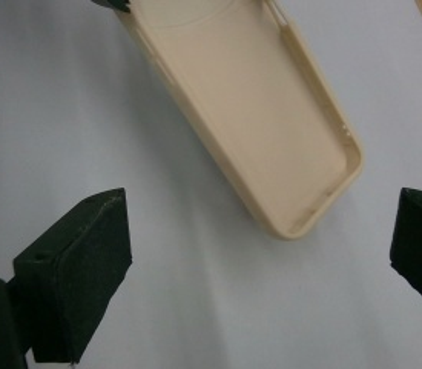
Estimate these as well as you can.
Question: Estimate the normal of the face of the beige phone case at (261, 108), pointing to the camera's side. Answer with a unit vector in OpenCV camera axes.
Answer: [0.39, -0.13, -0.91]

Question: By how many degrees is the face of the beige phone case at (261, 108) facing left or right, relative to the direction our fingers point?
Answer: right by 29 deg

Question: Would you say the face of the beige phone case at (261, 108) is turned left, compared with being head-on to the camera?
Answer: no

